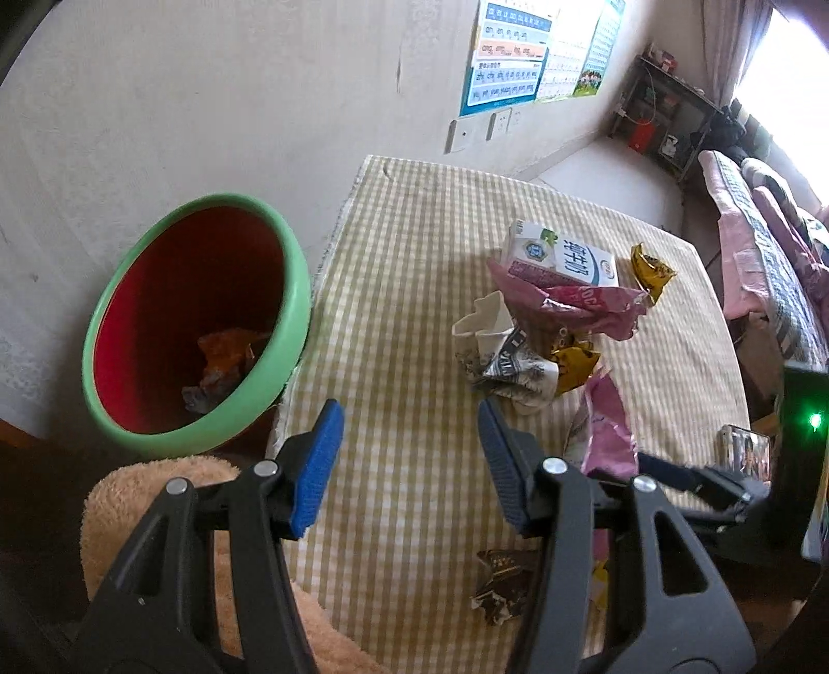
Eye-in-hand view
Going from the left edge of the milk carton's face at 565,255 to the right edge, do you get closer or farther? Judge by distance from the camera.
Farther
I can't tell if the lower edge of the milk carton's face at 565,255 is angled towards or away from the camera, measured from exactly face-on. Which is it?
Towards
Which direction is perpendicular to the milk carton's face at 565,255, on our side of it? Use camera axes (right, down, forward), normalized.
x=0.08, y=-0.42, z=-0.90
